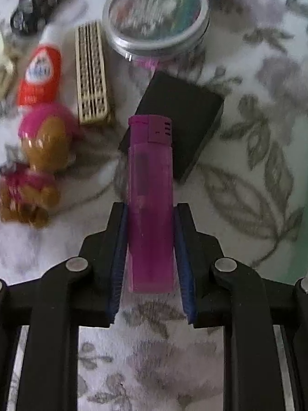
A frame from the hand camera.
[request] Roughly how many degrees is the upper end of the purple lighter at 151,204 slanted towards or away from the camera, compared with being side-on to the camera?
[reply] 8 degrees towards
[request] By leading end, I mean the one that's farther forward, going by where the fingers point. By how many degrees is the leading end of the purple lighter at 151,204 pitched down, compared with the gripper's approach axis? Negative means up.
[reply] -69
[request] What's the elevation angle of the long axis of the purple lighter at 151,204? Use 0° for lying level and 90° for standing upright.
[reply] 11 degrees
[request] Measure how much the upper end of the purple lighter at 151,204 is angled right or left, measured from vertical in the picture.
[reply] 0 degrees
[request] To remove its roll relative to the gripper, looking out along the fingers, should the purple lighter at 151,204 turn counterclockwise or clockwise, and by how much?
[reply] 0 degrees
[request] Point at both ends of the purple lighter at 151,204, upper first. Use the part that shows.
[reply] 152,115 and 151,292
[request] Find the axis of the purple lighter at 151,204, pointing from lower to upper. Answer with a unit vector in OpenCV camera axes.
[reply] x=0.00, y=-0.99, z=-0.13
